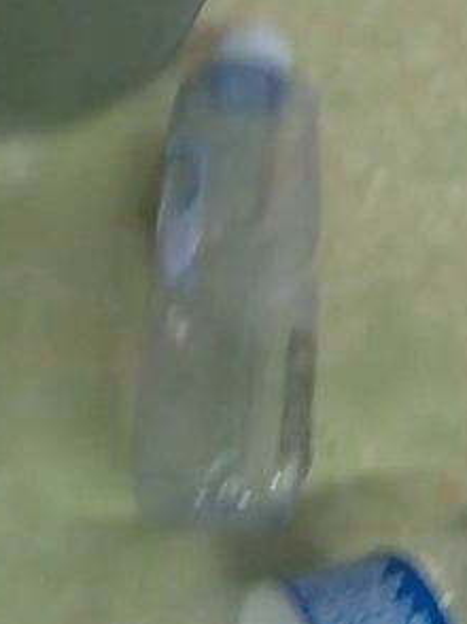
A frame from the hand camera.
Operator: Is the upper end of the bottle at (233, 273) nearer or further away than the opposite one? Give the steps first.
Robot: Ends: upper (248, 25); lower (218, 529)
Axis, lower to upper (right, down, forward): x=0.05, y=-0.88, z=0.47
Result: Further away.
